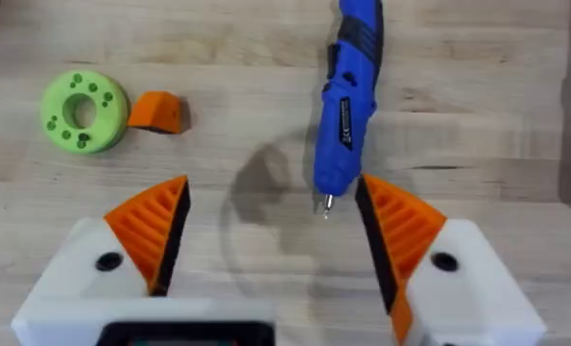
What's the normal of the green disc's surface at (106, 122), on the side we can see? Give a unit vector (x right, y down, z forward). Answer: x=0.01, y=0.01, z=-1.00
